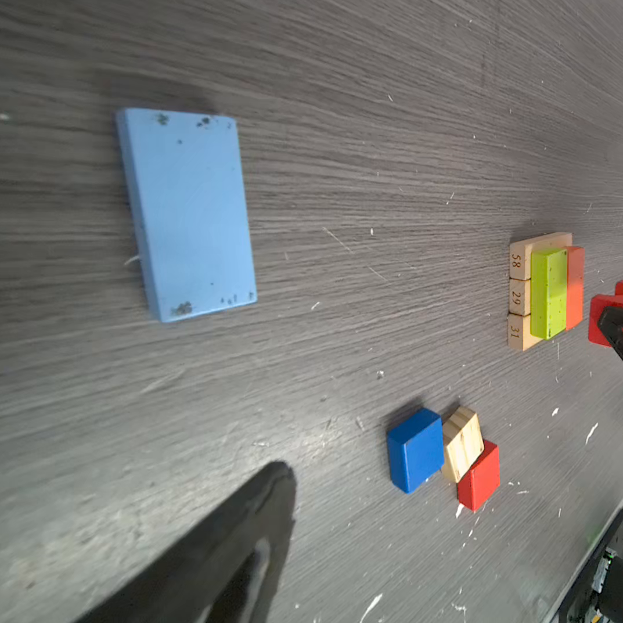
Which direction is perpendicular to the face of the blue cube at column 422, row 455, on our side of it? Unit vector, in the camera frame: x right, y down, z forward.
[0.48, 0.19, -0.85]
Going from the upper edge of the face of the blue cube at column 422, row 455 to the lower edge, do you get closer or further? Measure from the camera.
Further.
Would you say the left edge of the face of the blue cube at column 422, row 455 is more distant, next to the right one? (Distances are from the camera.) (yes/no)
No.
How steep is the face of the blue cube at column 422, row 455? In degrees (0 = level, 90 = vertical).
1°.
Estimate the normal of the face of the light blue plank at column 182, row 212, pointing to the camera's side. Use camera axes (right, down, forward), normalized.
[0.45, 0.18, -0.88]
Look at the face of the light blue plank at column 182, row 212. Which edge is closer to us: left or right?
Left.
